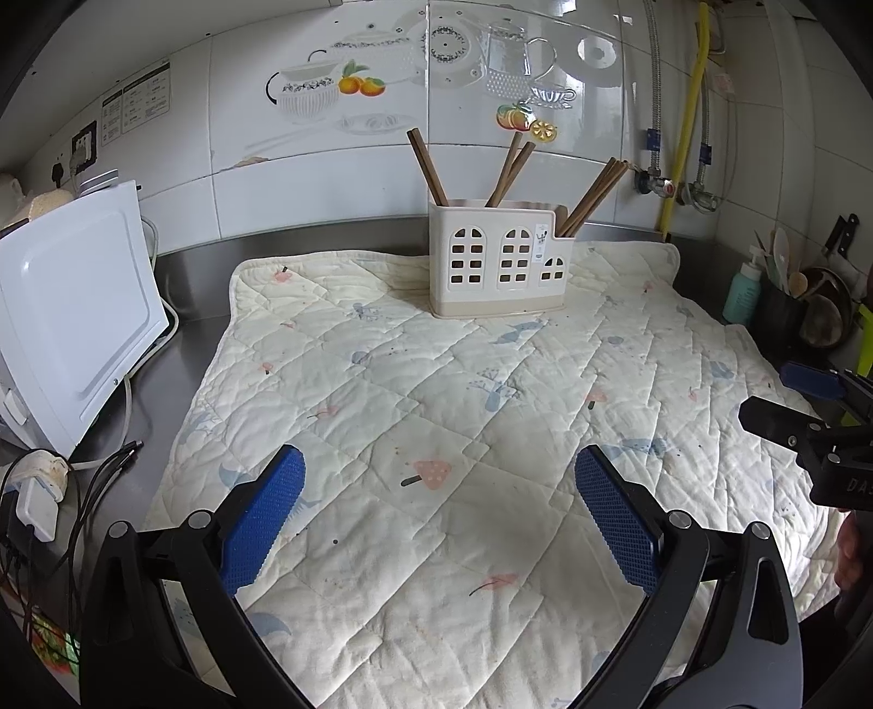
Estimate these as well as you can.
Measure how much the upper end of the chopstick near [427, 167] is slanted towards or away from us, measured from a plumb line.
13 degrees towards
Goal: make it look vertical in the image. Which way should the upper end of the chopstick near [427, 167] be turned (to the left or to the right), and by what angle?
turn it 22 degrees right
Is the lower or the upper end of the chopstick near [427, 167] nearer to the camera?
upper
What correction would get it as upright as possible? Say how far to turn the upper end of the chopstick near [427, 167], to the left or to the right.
turn it 21 degrees right
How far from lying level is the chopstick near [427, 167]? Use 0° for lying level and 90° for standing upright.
66 degrees
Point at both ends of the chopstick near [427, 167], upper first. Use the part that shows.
[411, 128] and [443, 207]
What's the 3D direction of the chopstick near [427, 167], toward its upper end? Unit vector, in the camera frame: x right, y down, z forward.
x=-0.34, y=-0.64, z=-0.69
